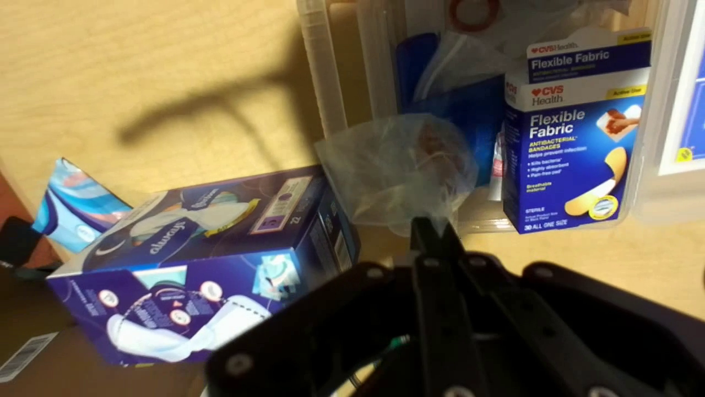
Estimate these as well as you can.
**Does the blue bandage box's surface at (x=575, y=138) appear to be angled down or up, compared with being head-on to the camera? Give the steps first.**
Normal (right, down, forward): (0.03, 0.48, -0.87)
Result: down

